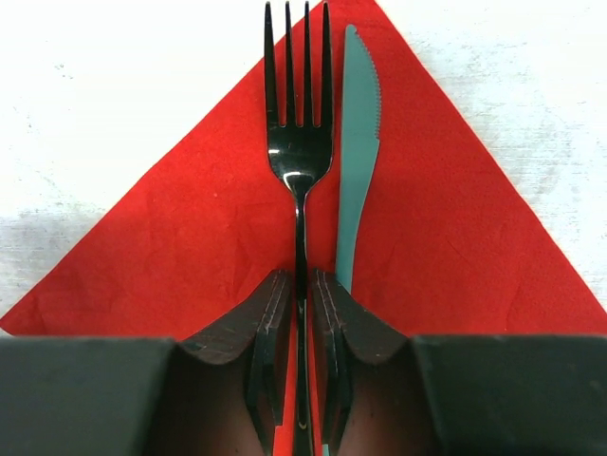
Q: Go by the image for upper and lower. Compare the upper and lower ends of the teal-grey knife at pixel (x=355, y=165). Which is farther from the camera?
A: The lower end.
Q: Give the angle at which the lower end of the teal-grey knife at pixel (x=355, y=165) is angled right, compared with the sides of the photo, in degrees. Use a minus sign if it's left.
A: -5
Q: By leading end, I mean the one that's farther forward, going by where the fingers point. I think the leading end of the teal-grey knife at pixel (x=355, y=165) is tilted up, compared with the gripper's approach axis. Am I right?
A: Yes.
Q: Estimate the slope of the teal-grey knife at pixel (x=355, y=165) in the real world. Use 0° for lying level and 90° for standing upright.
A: 0 deg.
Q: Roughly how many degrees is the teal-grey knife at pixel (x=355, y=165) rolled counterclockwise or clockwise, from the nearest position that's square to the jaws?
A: Clockwise by 3 deg.
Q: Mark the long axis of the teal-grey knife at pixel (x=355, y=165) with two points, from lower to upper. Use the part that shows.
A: (x=343, y=290) and (x=367, y=25)
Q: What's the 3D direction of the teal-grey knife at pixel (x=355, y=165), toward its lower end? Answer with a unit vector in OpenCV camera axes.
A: [-0.05, 0.95, 0.30]
